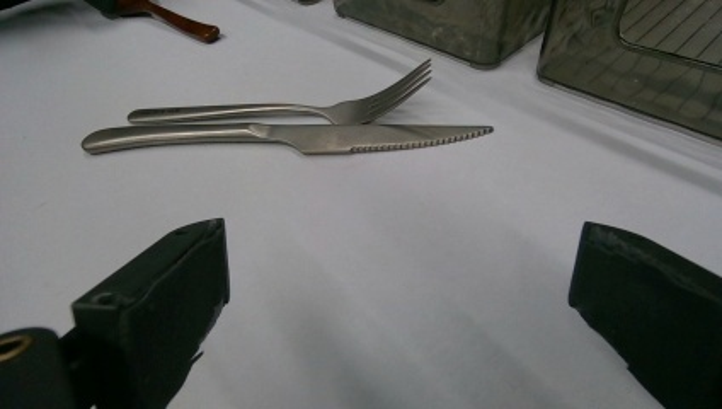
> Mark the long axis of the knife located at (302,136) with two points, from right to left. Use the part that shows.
(492,139) and (80,134)
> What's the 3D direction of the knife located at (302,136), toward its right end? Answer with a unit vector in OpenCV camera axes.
(0.98, 0.05, -0.18)
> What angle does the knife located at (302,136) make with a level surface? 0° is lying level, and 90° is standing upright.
1°.
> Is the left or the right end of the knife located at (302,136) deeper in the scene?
Left.
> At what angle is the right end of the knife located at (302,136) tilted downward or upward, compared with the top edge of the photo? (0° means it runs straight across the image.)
1° down.
